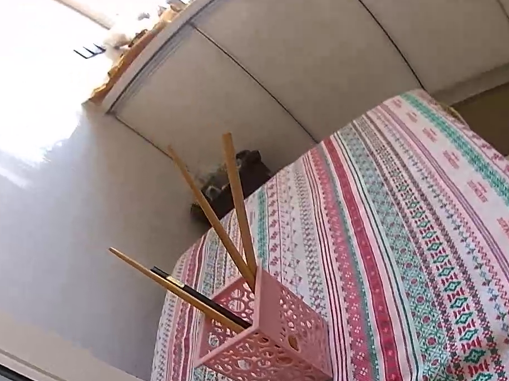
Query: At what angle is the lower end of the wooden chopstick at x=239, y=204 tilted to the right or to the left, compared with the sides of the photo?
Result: Right by 11 degrees
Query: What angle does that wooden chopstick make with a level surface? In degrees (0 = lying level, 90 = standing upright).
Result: 53 degrees
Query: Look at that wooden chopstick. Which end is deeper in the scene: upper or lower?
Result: Lower
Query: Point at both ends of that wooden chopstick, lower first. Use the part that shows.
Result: x=254, y=277 and x=225, y=133
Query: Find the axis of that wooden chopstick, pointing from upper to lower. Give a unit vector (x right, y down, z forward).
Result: x=0.19, y=0.98, z=0.11
